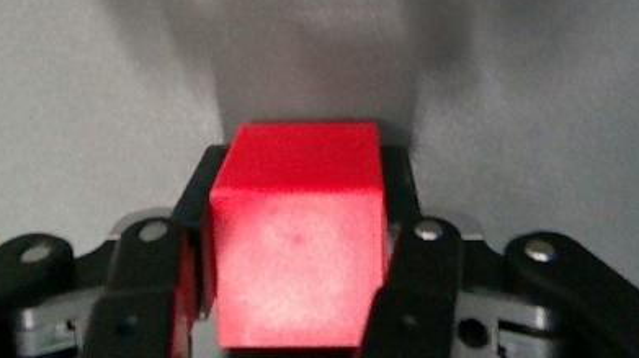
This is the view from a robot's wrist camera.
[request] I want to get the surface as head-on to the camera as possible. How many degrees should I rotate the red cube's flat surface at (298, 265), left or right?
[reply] turn it right by 4°
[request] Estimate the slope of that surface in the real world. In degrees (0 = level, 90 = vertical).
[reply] 16°
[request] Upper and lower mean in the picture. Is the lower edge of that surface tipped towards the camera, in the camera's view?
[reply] nope
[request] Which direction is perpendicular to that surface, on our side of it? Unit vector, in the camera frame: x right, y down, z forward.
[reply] x=-0.03, y=0.36, z=-0.93
